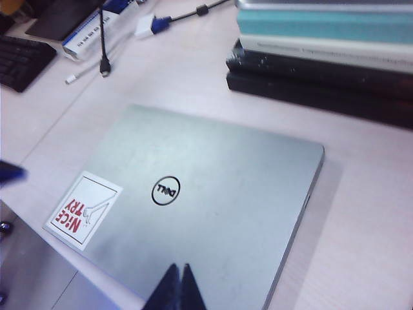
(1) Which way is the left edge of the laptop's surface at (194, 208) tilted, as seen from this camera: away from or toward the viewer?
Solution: away
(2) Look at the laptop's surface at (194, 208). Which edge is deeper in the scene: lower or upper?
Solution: upper
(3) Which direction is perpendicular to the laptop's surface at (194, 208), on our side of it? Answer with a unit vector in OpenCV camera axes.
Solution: x=-0.35, y=-0.52, z=-0.78
